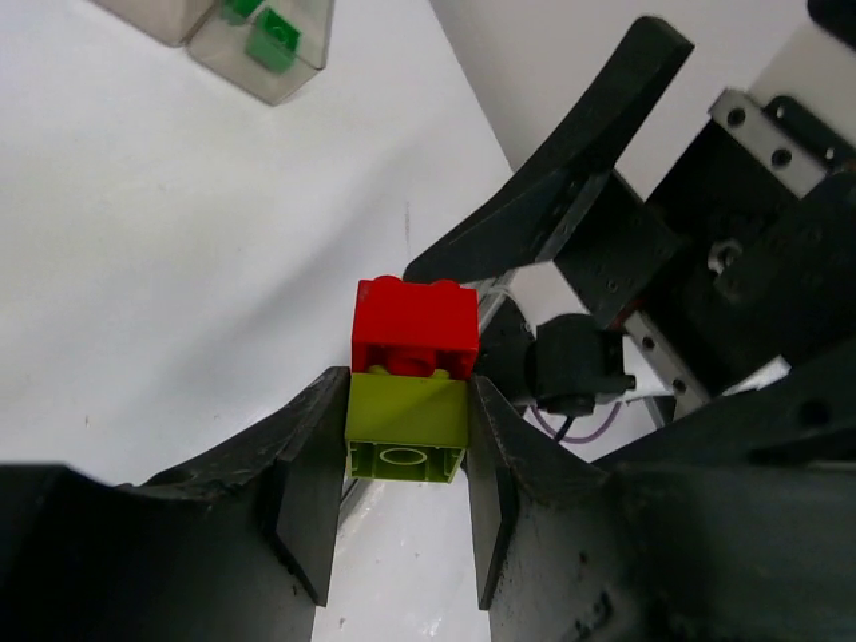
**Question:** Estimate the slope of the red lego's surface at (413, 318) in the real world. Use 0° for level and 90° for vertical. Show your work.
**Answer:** Normal (right, down, forward): (0.10, -0.53, -0.84)
Up: (0.73, -0.17, -0.66)
Result: 44°

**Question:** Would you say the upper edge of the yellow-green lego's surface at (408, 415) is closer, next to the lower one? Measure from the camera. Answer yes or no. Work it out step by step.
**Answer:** Normal (right, down, forward): (0.09, -0.31, -0.95)
Result: no

